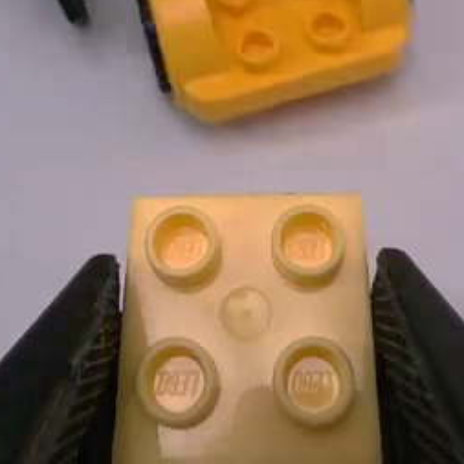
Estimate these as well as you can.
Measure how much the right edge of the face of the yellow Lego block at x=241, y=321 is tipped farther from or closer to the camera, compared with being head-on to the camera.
Closer to the camera by 1 degree.
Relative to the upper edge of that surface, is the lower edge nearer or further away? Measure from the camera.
Nearer.
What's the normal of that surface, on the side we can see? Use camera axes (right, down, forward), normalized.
[-0.02, -0.29, -0.96]
